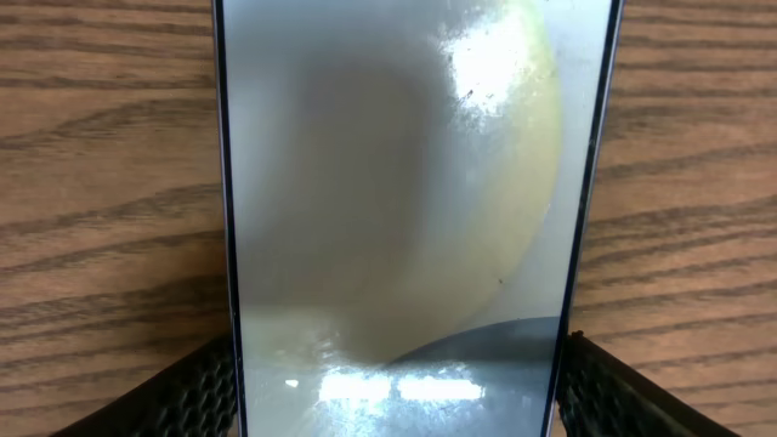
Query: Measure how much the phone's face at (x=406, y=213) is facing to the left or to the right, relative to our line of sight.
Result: 3 deg right
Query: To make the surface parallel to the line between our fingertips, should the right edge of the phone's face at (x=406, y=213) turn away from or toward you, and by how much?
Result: Turn it 1 deg toward me
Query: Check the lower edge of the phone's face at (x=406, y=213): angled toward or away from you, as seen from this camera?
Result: Away
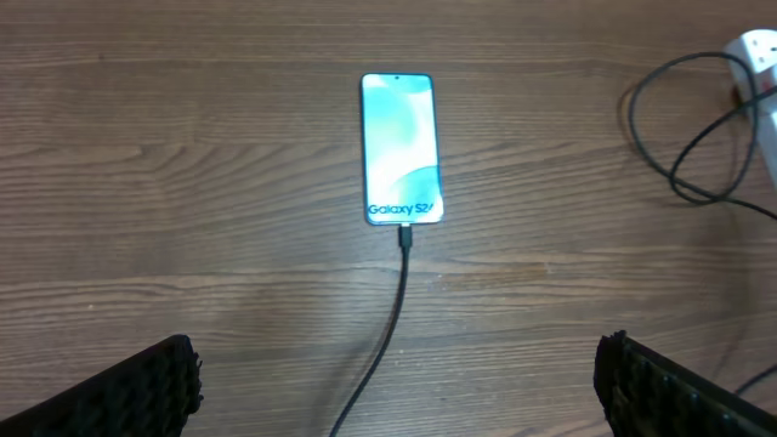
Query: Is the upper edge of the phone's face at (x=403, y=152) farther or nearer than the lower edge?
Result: Farther
